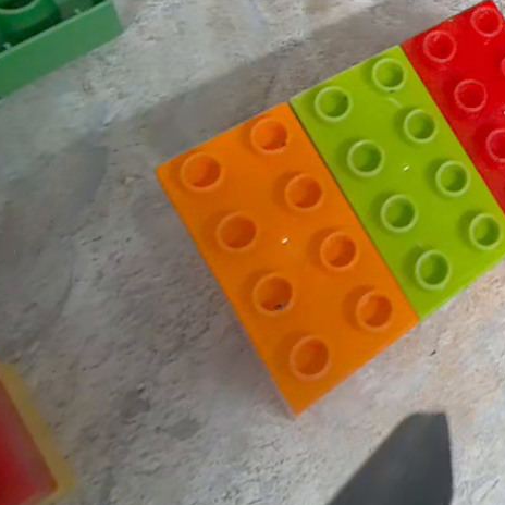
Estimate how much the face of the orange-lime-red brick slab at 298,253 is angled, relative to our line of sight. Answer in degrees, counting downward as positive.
-12
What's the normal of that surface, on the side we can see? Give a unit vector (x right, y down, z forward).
x=-0.05, y=-0.21, z=-0.98
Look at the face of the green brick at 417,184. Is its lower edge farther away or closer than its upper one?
closer
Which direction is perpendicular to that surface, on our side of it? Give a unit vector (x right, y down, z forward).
x=-0.06, y=-0.19, z=-0.98
